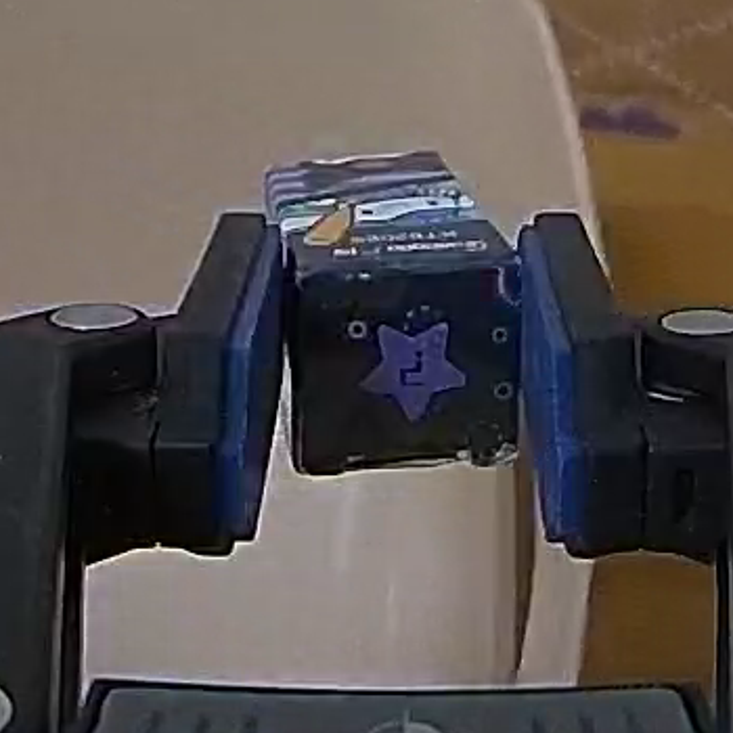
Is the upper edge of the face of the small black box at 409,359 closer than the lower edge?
Yes.
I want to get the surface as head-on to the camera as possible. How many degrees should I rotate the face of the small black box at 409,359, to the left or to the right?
Turn it left by 1°.
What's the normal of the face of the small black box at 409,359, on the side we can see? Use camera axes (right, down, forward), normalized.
[0.00, 0.34, -0.94]
